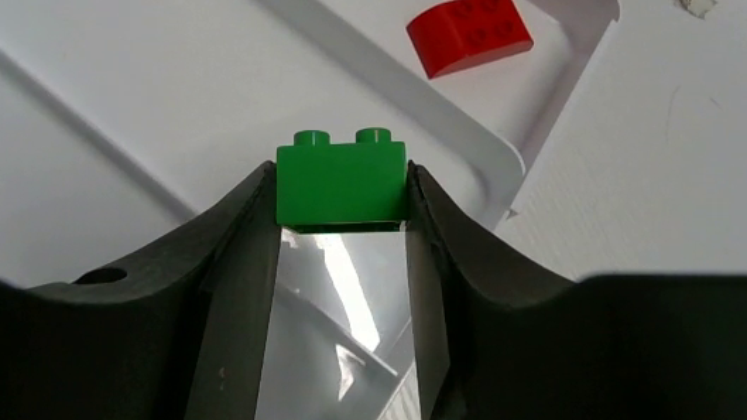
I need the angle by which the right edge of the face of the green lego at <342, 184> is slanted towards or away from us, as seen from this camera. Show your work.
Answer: Normal (right, down, forward): [-0.01, -0.11, -0.99]
Result: Towards us by 4°
